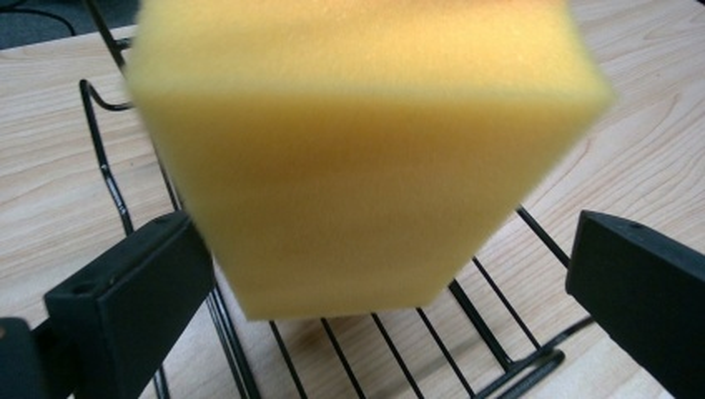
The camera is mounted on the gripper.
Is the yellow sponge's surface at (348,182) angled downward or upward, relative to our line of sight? Down
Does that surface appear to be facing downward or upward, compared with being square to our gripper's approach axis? Down
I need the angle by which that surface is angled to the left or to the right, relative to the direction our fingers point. 6° right
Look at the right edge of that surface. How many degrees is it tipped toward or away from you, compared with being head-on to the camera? 8° away
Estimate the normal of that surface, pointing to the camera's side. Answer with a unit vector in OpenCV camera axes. x=0.09, y=0.84, z=-0.54
